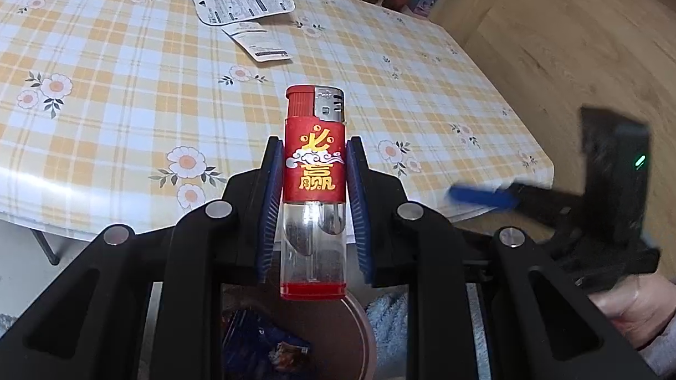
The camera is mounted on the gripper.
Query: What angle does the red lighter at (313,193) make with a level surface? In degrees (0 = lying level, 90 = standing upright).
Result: 20°
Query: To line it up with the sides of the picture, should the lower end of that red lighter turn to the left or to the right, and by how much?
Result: 0°
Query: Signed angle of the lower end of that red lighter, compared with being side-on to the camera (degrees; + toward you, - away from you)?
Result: 13
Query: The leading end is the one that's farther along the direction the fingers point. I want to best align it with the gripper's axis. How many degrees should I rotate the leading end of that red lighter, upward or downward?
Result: turn it 41° down
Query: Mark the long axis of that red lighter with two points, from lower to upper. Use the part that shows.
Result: (314,300) and (313,85)
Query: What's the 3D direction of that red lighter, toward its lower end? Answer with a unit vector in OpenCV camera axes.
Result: [0.03, 0.98, -0.21]
